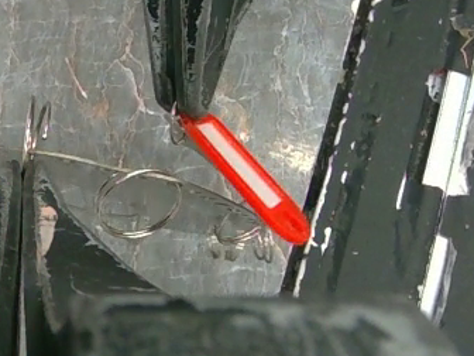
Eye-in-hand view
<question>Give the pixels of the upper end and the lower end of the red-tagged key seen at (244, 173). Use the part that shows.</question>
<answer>(186, 110) and (308, 240)</answer>
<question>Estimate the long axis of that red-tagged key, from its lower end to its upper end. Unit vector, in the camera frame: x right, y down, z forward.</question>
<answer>[-0.67, -0.75, 0.03]</answer>
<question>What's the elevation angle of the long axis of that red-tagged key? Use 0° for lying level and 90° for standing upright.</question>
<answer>6 degrees</answer>
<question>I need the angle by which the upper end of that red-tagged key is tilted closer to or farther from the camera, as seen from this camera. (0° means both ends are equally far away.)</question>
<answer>Farther by 2 degrees</answer>
